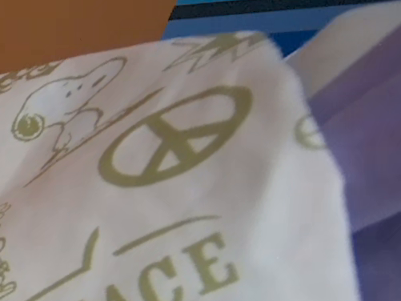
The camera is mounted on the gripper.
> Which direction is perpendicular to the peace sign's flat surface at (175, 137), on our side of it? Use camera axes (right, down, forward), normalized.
(-0.29, -0.57, -0.77)
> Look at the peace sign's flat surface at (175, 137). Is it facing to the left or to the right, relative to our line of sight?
left
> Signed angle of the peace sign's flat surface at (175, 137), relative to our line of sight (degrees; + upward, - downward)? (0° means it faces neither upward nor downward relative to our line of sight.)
38
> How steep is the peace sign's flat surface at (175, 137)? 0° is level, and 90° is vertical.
45°
